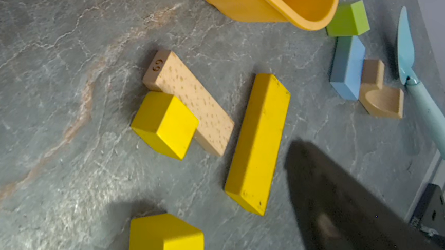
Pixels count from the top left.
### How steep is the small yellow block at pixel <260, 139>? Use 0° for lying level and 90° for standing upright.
1°

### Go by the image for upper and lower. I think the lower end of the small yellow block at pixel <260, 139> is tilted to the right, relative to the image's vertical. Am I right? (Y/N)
N

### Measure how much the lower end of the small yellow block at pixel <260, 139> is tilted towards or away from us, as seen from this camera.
towards by 17°

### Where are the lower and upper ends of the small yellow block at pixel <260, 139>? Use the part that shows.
<242, 207> and <276, 76>

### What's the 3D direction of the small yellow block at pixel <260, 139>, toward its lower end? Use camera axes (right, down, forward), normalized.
x=-0.36, y=0.89, z=-0.28

